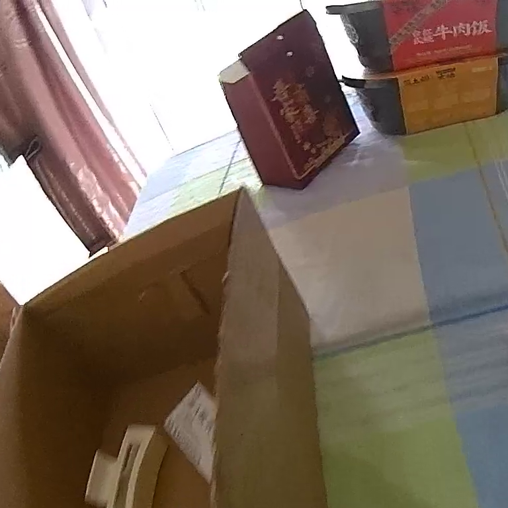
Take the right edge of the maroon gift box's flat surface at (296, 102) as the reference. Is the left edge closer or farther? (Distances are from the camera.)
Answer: closer
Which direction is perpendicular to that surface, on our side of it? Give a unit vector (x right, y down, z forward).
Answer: [0.63, 0.13, -0.77]
